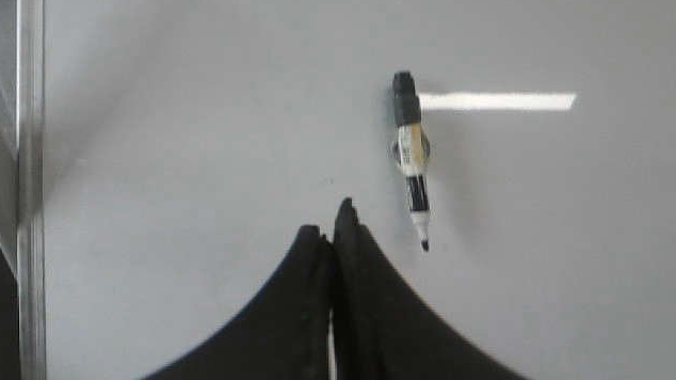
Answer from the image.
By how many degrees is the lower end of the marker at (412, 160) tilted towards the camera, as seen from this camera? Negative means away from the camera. -4
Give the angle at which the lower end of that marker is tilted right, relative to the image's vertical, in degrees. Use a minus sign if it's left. 7
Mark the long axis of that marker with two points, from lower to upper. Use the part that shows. (424, 250) and (401, 71)
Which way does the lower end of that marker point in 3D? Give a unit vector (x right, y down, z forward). [0.13, 0.99, 0.11]
